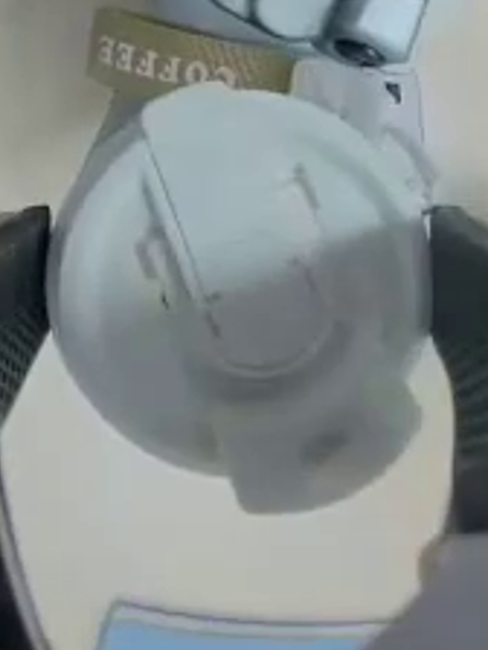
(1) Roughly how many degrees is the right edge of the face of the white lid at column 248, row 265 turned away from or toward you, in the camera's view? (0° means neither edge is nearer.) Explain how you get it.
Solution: Normal (right, down, forward): x=0.07, y=0.41, z=-0.91
Result: 5° away from me
